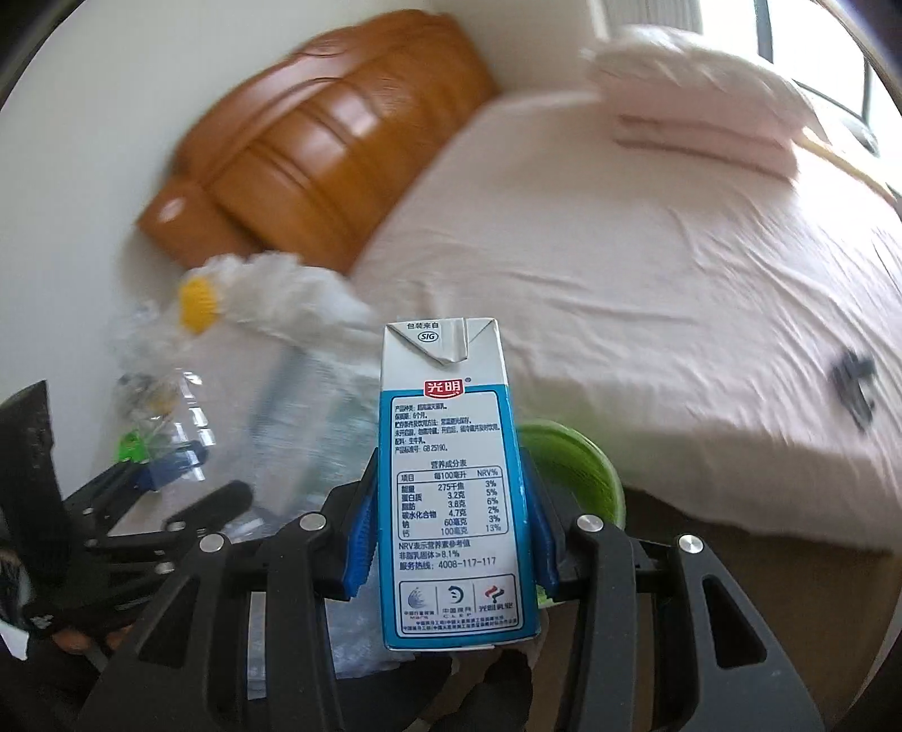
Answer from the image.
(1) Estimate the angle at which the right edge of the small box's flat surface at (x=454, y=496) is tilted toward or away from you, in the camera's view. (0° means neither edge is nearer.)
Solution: 2° toward
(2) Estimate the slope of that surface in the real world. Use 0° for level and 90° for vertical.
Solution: 17°
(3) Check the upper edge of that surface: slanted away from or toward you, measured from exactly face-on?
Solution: away
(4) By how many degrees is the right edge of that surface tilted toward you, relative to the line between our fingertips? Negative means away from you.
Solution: 3
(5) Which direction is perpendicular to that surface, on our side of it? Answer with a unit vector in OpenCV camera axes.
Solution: [-0.04, -0.52, -0.85]
